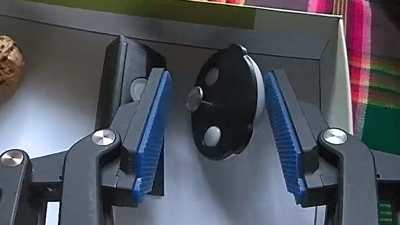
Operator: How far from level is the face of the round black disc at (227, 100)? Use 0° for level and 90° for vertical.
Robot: 47 deg
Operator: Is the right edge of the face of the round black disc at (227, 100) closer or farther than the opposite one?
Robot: Closer
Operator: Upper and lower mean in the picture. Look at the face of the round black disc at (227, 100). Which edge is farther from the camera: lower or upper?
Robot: The upper edge
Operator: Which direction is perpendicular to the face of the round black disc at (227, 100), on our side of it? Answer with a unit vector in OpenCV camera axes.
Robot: x=-0.77, y=-0.20, z=-0.61
